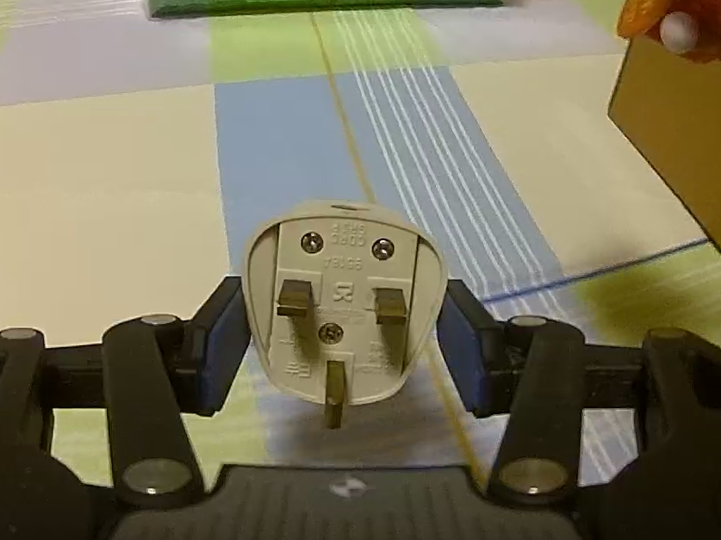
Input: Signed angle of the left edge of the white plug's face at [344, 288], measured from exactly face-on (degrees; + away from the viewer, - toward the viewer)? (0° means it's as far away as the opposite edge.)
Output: -2
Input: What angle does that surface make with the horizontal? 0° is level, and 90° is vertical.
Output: 37 degrees
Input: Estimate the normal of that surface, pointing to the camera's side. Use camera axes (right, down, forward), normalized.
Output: [0.07, -0.02, -1.00]
